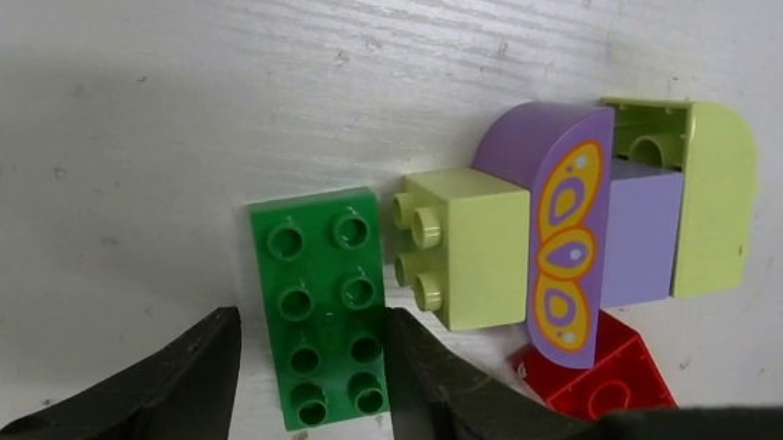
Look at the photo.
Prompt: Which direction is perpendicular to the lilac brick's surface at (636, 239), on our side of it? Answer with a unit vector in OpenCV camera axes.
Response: (0.28, 0.24, -0.93)

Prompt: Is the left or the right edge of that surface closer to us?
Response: Left

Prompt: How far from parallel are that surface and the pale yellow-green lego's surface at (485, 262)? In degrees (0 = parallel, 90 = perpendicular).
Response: 4°

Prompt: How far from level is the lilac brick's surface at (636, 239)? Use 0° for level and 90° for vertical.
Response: 0°

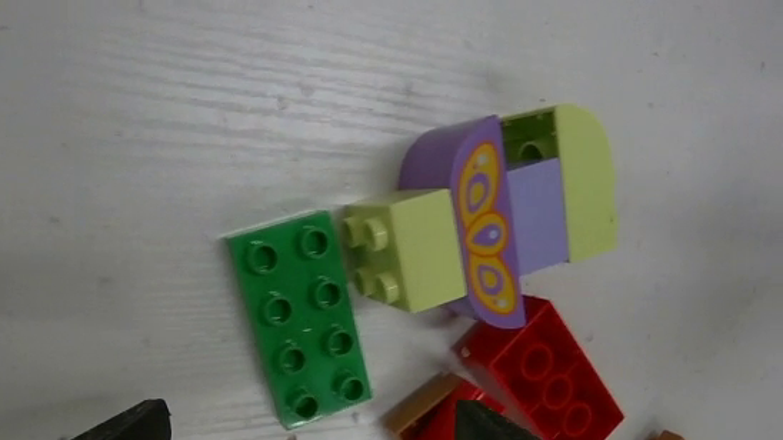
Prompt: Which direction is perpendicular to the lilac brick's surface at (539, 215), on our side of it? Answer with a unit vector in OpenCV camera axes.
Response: (0.45, 0.04, -0.89)

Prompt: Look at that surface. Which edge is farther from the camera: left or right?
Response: Right

